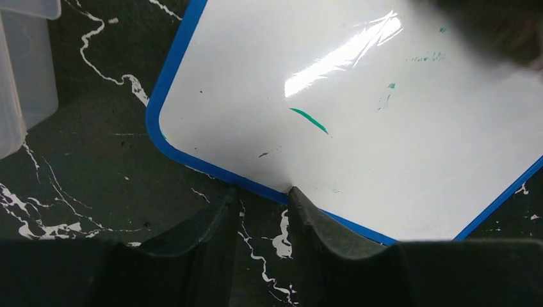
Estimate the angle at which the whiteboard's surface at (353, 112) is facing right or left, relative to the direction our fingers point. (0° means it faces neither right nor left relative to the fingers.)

8° right.

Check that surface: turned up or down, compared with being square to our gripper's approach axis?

Up.

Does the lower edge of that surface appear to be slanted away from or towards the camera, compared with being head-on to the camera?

Away.

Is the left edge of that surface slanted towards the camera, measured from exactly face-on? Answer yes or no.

Yes.

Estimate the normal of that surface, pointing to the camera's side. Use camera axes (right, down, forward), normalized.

x=0.14, y=0.46, z=-0.88

